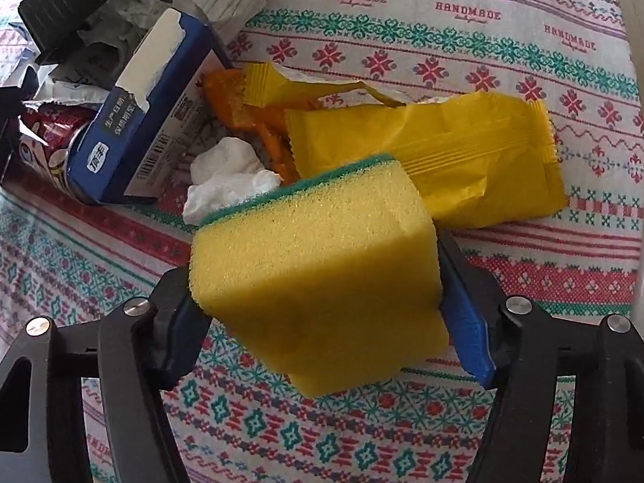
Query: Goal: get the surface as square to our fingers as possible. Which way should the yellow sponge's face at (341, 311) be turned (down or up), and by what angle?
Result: turn it 15° up
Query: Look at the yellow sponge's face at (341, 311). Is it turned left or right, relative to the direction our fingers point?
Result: right
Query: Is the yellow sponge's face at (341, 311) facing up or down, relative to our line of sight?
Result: down
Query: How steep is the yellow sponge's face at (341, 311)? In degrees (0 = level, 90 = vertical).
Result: 54°
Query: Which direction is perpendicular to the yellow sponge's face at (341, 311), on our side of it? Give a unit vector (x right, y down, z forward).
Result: x=0.14, y=0.71, z=-0.69
